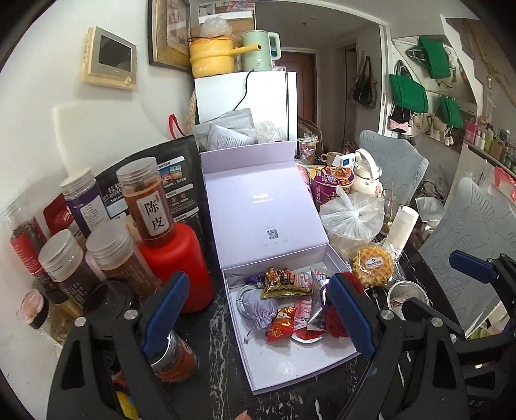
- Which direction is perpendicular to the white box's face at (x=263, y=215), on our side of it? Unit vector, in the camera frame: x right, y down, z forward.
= x=0.08, y=-0.48, z=-0.87
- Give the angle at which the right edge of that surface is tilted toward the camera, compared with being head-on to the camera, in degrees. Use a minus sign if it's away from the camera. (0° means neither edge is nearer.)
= -7
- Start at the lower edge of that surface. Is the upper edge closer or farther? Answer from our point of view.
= Farther
